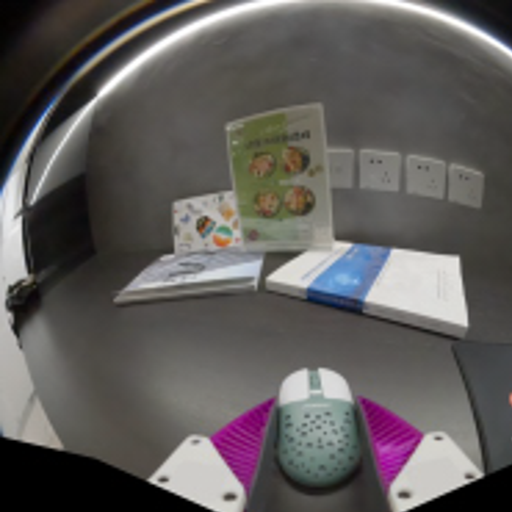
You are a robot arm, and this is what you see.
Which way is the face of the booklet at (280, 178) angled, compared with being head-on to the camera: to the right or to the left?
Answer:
Left
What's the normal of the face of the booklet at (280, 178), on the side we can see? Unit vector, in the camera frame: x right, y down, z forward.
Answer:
[-0.43, 0.33, -0.84]
